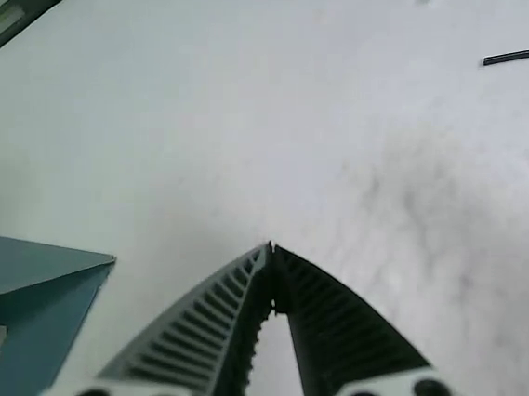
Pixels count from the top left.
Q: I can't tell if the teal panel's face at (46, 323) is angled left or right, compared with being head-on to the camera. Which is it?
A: Left.
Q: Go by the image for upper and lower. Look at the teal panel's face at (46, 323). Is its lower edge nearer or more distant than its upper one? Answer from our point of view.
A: Nearer.
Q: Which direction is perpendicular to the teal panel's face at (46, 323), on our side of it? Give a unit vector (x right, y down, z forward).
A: (-0.20, -0.39, -0.90)
